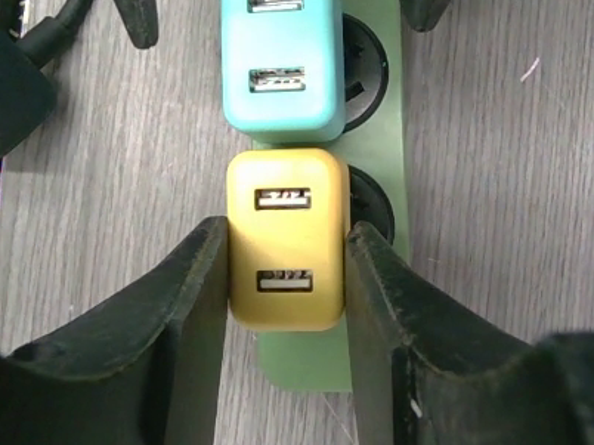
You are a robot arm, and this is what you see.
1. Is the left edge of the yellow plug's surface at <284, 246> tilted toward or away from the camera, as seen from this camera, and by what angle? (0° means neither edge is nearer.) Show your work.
Normal (right, down, forward): (-0.06, 0.05, -1.00)
Result: away by 4 degrees
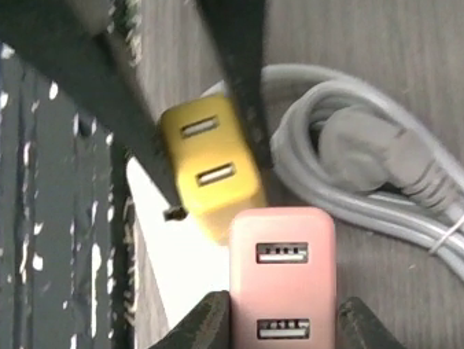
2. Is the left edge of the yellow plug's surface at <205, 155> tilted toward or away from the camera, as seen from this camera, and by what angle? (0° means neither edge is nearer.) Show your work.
Normal (right, down, forward): (-0.13, -0.36, -0.92)
Result: away by 11 degrees
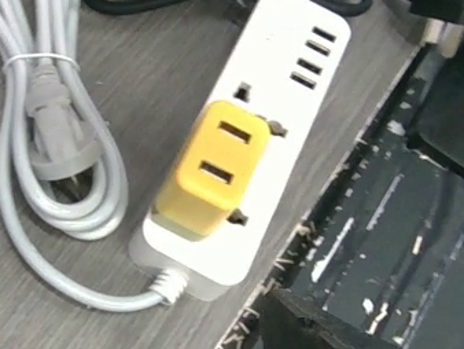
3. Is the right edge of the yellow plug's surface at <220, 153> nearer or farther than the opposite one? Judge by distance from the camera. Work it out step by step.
Normal (right, down, forward): (0.34, -0.35, -0.87)
Result: farther
